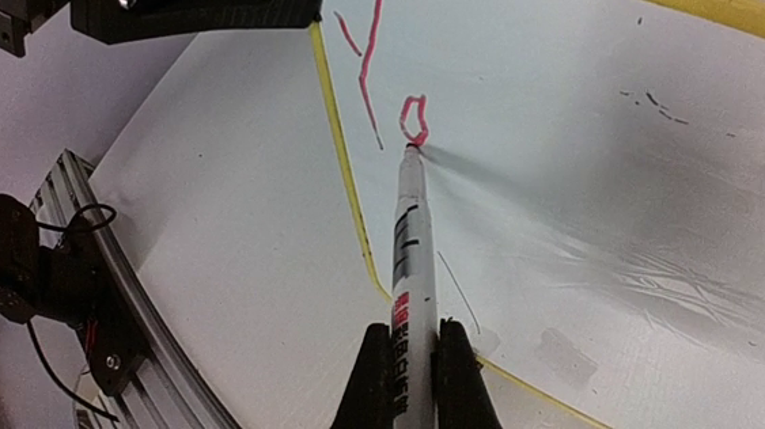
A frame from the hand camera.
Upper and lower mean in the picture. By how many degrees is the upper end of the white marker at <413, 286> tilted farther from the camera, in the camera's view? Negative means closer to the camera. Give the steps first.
Ends: upper <412, 144>; lower <415, 428>
Axis, lower to upper (right, down, forward): [0.05, -0.63, 0.77]
Result: 47
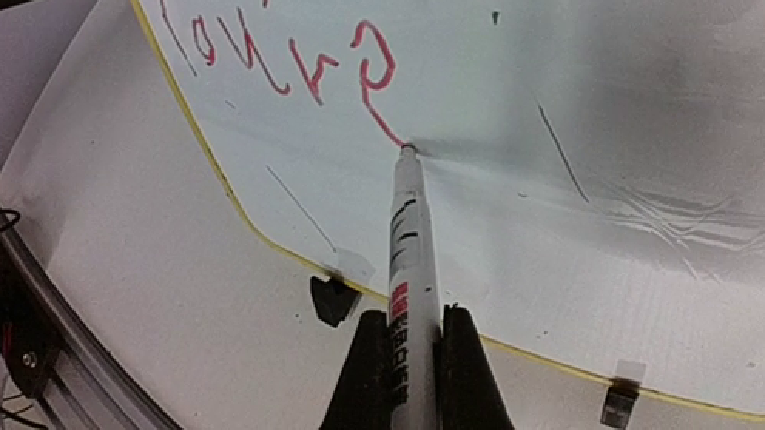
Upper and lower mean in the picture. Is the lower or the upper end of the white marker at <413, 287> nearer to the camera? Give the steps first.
Ends: lower <414, 429>; upper <411, 145>
Axis, upper to lower (right, down, forward): [-0.05, 0.58, -0.82]
Result: Lower.
